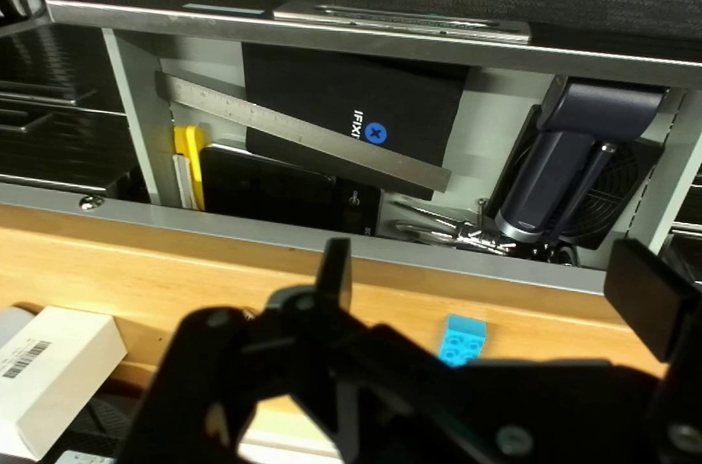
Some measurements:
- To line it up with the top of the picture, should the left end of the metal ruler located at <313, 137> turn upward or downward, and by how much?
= Turn it 19 deg downward.
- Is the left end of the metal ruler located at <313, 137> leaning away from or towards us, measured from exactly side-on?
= Away from us.
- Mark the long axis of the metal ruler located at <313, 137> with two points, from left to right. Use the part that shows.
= <158, 84> and <448, 183>
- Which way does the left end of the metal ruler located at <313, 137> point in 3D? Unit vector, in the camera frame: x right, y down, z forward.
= x=-0.91, y=-0.34, z=0.24
